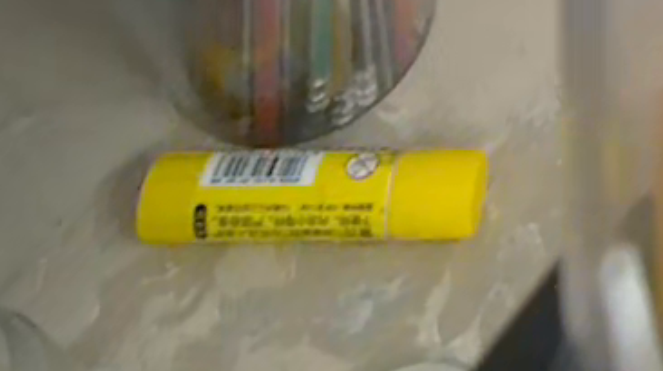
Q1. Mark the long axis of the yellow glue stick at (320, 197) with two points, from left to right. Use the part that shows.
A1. (138, 198) and (485, 196)

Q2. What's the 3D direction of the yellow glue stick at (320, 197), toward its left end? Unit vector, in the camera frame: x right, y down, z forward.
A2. (-0.96, -0.10, 0.25)

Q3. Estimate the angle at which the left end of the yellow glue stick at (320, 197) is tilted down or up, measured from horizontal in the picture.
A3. 0 degrees.

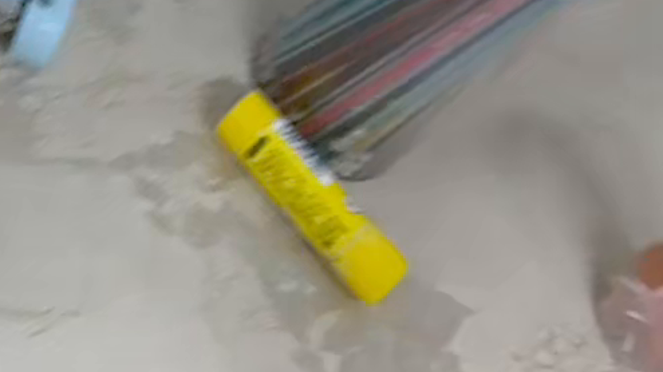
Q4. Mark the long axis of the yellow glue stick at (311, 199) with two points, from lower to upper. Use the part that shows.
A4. (388, 292) and (234, 106)

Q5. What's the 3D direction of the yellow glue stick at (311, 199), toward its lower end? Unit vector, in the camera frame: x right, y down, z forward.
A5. (0.66, 0.75, 0.01)

